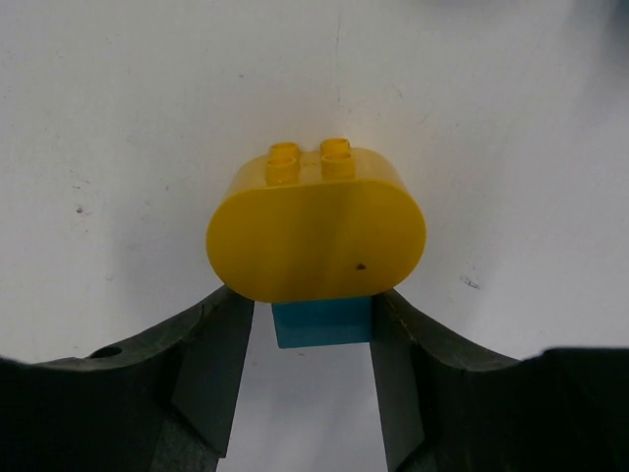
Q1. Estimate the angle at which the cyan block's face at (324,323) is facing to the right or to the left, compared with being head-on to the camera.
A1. 2 deg to the right

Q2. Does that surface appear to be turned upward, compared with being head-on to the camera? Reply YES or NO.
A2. NO

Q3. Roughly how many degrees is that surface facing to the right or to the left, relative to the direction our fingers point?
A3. 2 deg to the right

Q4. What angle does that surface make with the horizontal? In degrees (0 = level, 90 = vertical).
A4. 4 deg

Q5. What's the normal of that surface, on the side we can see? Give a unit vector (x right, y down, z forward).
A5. [0.01, 0.52, -0.85]

